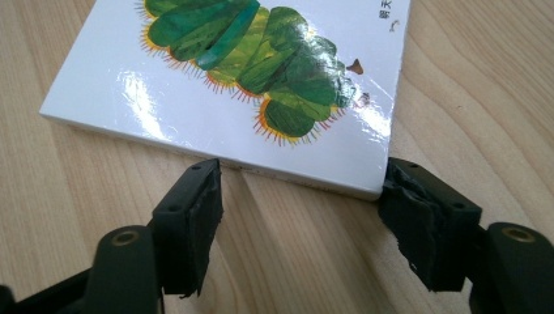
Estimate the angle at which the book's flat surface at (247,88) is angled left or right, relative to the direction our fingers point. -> Left by 5°.
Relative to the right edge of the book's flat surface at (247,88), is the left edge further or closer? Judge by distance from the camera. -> Further.
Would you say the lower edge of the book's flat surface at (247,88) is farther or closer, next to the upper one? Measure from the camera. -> Closer.
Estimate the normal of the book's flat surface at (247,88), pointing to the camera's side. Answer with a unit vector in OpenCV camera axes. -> (-0.07, -0.25, -0.97)
